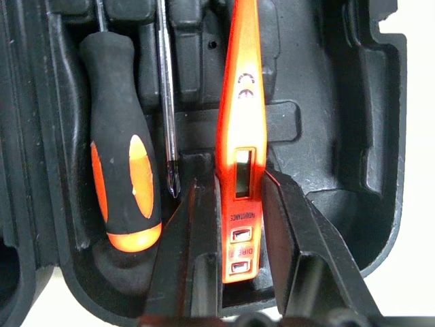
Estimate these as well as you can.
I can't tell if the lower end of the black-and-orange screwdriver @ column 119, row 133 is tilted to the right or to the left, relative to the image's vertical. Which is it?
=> to the right
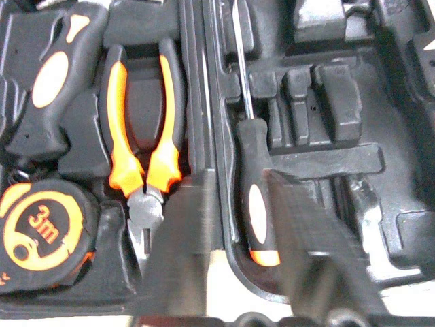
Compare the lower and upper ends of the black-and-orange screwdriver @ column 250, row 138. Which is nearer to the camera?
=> the lower end
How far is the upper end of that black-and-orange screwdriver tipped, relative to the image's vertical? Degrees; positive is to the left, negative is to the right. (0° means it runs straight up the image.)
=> 6
